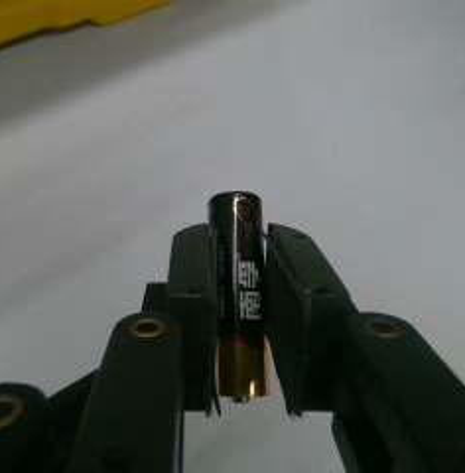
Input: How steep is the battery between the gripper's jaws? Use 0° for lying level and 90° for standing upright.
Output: 14 deg
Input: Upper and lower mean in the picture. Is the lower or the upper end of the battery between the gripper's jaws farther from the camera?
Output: Upper
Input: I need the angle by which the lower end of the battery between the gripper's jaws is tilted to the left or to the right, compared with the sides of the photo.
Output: Right by 1 deg
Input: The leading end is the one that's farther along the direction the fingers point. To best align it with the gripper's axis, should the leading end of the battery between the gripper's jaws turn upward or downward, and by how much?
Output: Turn it down by 57 deg
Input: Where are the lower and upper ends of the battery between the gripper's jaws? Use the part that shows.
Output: [243, 401] and [238, 191]
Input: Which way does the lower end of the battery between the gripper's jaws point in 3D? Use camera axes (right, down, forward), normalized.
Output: (0.02, 0.96, -0.26)
